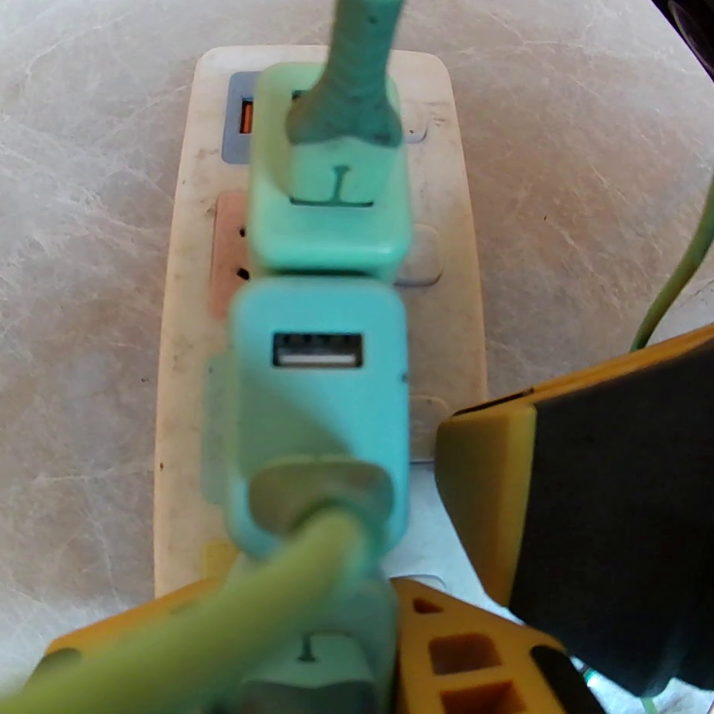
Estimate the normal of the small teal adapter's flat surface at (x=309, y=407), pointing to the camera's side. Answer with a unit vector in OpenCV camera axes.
x=0.11, y=-0.20, z=-0.97

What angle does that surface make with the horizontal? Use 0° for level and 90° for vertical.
1 degree

